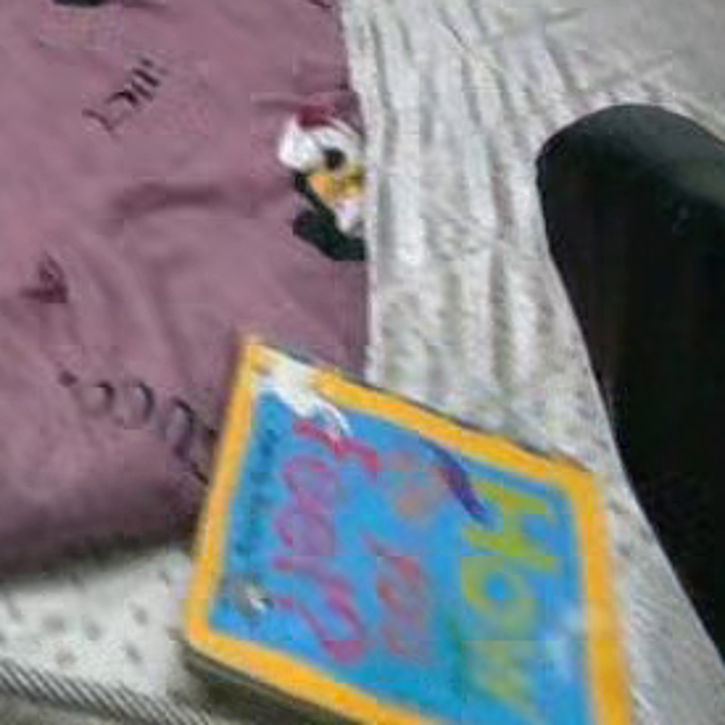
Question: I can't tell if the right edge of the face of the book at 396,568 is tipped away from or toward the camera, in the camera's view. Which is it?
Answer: away

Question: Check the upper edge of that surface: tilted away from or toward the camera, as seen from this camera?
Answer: away

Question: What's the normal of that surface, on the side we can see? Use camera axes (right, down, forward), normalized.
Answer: [0.40, -0.61, -0.68]

